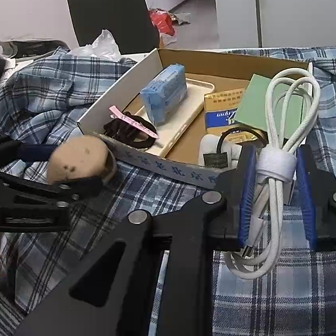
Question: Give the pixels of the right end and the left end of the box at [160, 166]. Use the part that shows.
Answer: [221, 183] and [100, 144]

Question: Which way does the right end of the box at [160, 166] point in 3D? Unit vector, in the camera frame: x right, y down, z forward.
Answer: [0.85, 0.24, -0.48]

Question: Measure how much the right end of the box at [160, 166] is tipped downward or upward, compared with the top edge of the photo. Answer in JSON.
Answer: {"direction": "down", "degrees": 18}

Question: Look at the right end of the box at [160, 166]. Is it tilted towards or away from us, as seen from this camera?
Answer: Towards

